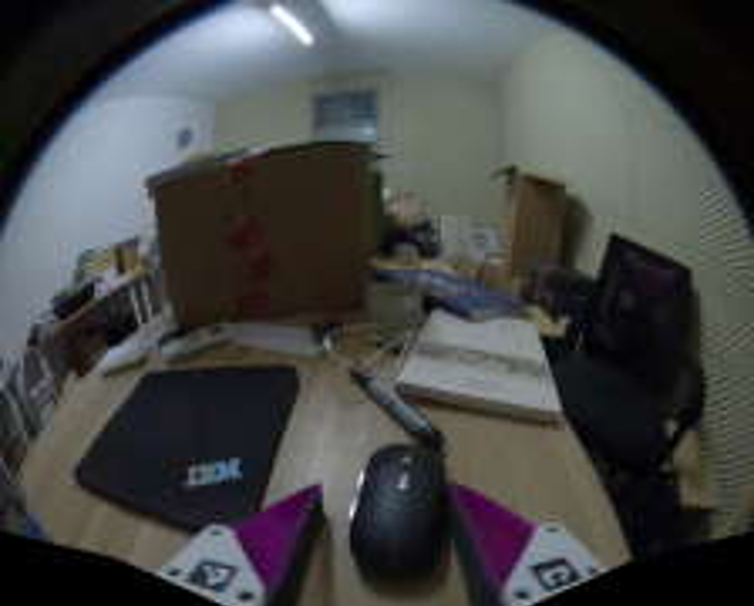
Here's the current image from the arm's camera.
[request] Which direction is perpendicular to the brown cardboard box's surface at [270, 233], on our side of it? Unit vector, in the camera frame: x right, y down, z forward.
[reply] x=0.07, y=0.32, z=-0.94
